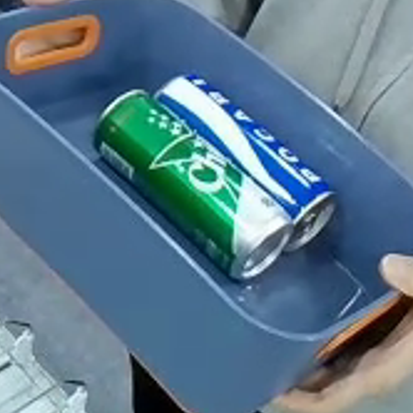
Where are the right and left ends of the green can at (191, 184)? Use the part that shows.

(274, 260) and (106, 110)

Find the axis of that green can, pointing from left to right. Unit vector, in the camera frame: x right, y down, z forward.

x=0.68, y=0.63, z=-0.37

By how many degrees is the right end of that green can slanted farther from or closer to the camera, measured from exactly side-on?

closer by 23°

